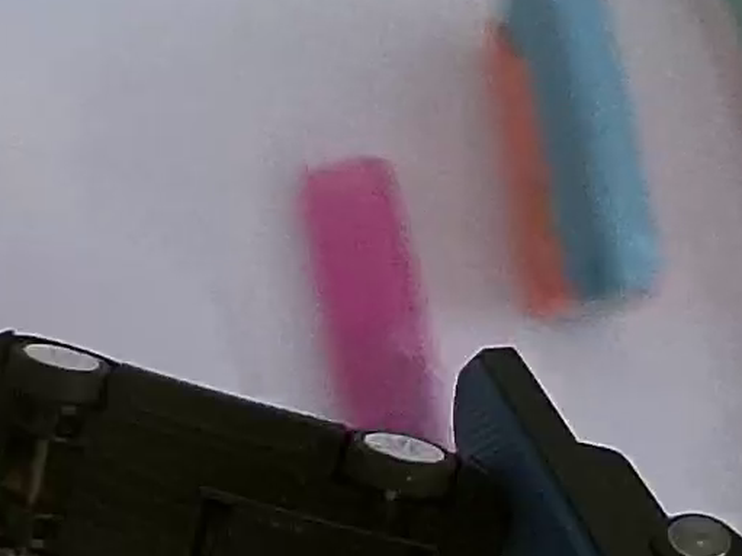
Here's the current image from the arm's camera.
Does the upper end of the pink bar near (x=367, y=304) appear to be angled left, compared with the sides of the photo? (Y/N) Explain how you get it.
Ends: upper (x=337, y=161); lower (x=394, y=448)
Result: Y
